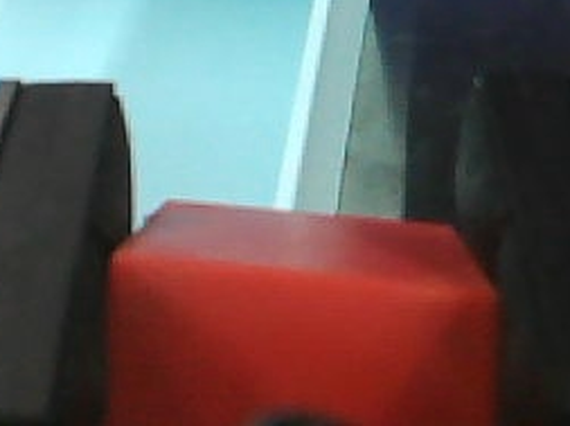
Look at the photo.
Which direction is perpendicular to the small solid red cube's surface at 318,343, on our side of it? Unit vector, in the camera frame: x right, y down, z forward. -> (-0.13, 0.27, -0.95)
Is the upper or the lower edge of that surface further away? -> The lower edge.
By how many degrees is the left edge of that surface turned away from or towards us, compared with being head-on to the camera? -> 6 degrees away from us.
